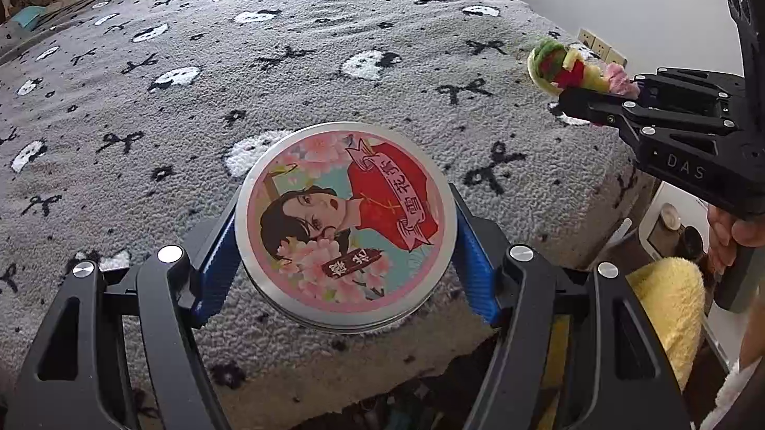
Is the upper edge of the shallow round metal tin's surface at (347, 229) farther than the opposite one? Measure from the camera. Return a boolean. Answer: True
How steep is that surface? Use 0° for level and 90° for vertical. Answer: 11 degrees
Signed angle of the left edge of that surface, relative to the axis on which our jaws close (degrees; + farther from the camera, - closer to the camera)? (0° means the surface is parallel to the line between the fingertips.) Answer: -2
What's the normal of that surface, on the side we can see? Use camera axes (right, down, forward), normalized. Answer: (0.14, -0.36, -0.92)
